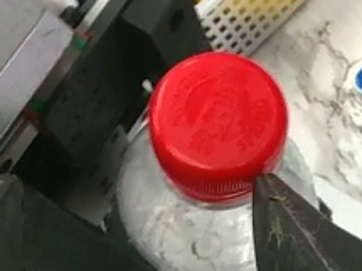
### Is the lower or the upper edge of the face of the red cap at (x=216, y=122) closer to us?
Lower.

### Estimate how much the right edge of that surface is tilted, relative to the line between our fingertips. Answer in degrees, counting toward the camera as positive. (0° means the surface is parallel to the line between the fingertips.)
5

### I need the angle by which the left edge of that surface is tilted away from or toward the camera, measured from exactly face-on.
Away by 1°.

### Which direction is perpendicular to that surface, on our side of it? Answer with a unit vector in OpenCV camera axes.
(-0.07, -0.35, -0.93)

